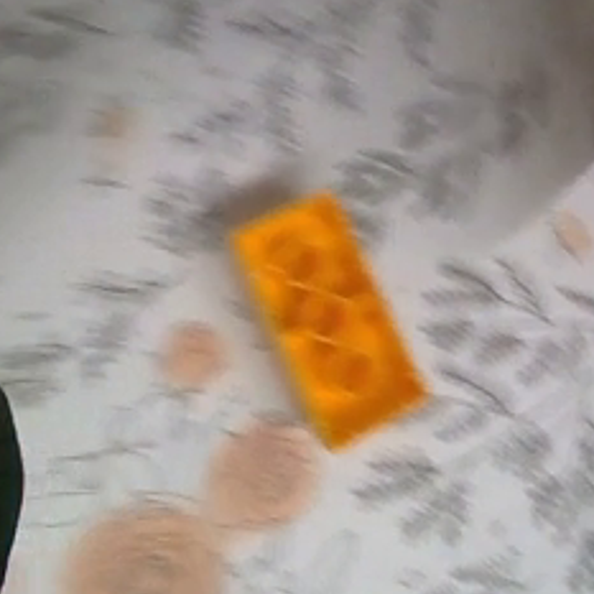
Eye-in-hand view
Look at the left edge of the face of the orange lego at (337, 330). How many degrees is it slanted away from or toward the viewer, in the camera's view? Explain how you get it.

Normal (right, down, forward): (0.16, -0.03, -0.99)
Result: Toward the viewer by 12 deg.

